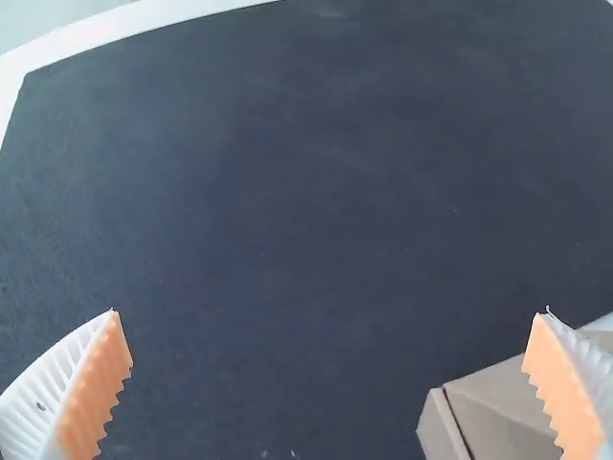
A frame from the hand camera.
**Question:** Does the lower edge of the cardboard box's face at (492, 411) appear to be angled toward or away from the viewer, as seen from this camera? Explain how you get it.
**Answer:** Normal (right, down, forward): (-0.11, -0.60, -0.80)
Result: toward

